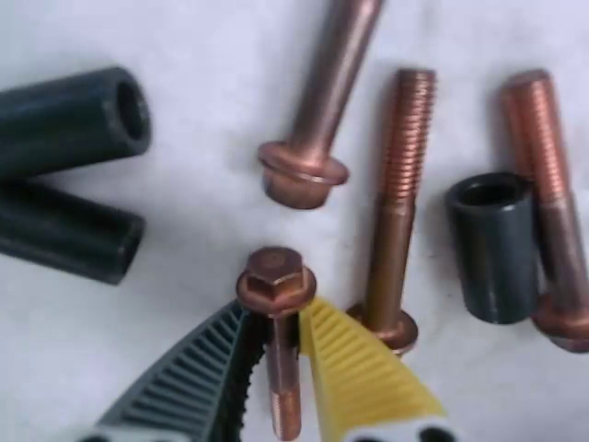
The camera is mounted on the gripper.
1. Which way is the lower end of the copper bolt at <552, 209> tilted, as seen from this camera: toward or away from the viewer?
Away from the viewer.
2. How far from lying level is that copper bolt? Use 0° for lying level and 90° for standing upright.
6°.
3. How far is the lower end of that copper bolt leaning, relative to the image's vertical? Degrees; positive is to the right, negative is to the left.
8
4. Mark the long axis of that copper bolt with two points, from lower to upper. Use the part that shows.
<571, 352> and <532, 71>
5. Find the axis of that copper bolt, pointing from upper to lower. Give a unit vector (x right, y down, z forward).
(0.37, 0.84, 0.39)
